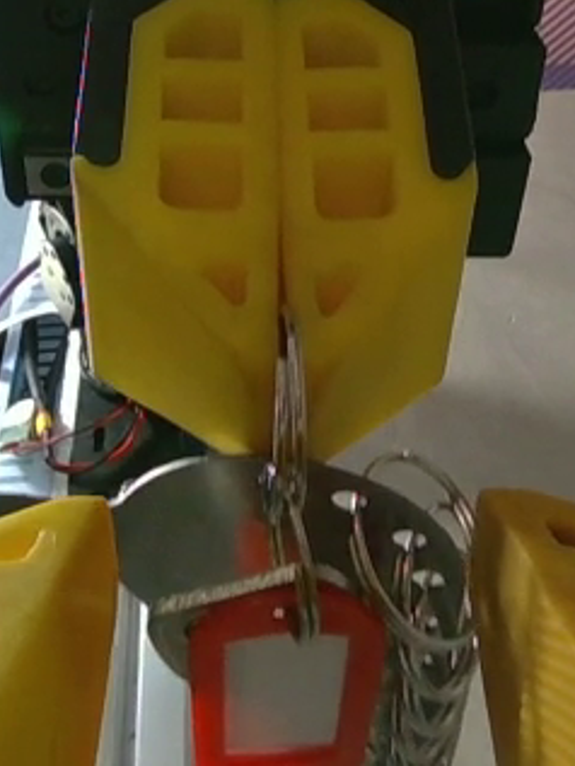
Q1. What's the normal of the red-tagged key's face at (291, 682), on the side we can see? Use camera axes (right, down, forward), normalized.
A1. x=0.02, y=0.57, z=-0.82

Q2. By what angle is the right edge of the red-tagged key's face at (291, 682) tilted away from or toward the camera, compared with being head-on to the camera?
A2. Away by 2 degrees.

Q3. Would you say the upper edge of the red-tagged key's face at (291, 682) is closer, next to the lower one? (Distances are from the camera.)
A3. Yes.

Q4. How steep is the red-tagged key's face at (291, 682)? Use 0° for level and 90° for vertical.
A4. 74 degrees.

